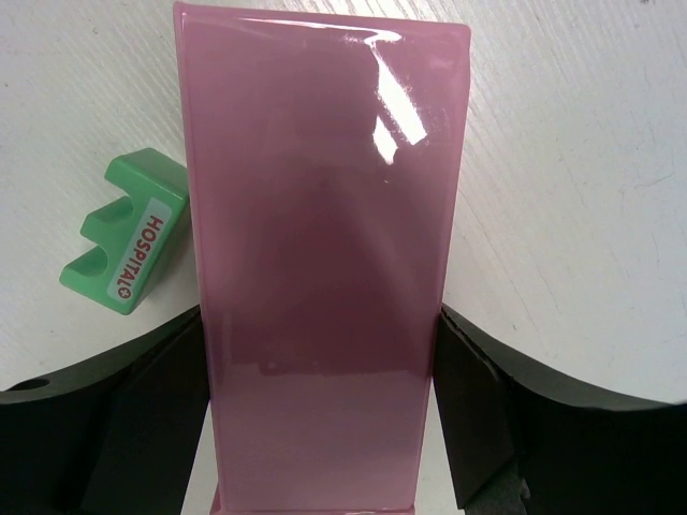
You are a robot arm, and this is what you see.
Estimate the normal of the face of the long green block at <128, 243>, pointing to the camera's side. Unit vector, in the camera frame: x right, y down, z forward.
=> [0.01, 0.35, -0.94]
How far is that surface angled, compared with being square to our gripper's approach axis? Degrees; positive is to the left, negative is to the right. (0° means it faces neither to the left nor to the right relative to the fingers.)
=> -1
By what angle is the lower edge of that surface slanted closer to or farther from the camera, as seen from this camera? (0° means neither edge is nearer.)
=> Farther from the camera by 21°
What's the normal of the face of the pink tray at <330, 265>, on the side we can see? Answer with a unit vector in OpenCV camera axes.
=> [0.07, 0.35, -0.94]
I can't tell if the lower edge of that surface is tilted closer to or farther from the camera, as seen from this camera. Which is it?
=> Farther from the camera
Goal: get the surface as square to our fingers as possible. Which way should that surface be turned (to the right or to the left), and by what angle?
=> Turn it to the left by 5°
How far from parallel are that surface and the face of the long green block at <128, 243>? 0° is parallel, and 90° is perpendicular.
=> 3°
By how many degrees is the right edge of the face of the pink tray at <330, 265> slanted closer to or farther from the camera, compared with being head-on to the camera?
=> Farther from the camera by 2°
